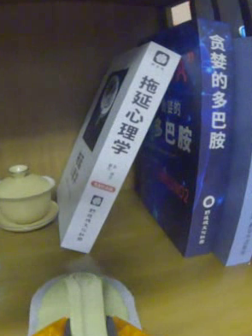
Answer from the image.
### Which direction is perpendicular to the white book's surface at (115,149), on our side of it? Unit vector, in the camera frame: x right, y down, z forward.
[0.22, 0.21, -0.95]

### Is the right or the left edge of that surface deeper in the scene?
right

